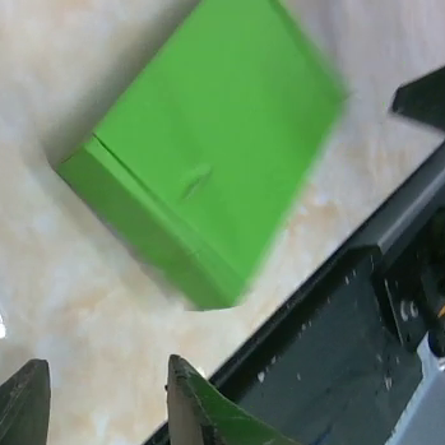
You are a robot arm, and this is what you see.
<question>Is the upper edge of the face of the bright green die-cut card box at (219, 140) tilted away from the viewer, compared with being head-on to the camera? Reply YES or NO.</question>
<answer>YES</answer>
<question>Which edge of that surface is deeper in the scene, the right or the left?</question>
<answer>The right edge.</answer>
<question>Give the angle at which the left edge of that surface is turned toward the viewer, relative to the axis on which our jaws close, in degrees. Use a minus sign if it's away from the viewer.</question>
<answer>32</answer>
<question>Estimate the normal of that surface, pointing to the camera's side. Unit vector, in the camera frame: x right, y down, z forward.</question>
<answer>(0.70, -0.23, -0.68)</answer>
